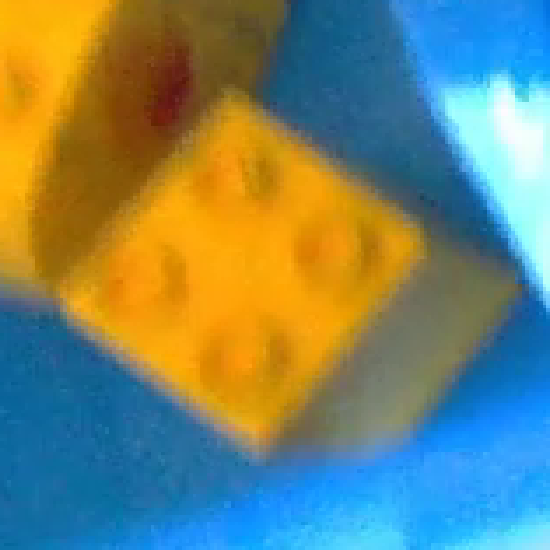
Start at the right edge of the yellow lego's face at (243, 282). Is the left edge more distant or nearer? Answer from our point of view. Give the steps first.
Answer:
Normal (right, down, forward): [-0.44, -0.14, -0.89]
Result: More distant
